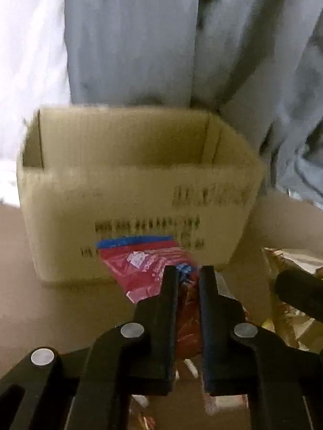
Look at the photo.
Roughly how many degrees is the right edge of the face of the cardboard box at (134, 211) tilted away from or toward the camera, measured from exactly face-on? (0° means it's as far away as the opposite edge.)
13° away.
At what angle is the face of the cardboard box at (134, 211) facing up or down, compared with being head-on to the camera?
42° down.
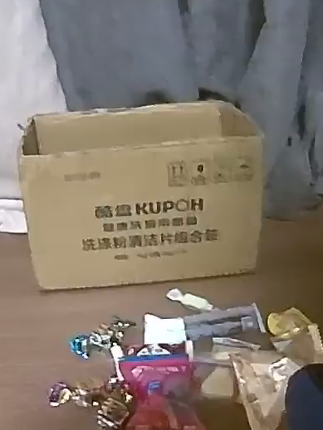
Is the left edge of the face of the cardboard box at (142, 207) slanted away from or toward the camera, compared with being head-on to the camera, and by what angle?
6° toward.
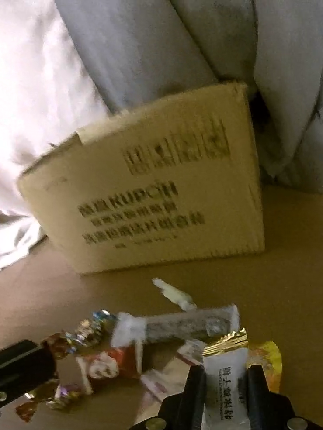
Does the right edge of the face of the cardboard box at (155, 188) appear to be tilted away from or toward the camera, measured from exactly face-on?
Toward.
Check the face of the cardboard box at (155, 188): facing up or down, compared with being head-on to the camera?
Down.
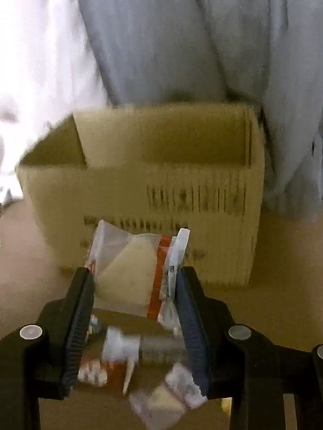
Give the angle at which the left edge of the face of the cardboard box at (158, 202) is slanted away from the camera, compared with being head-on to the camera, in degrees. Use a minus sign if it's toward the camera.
15
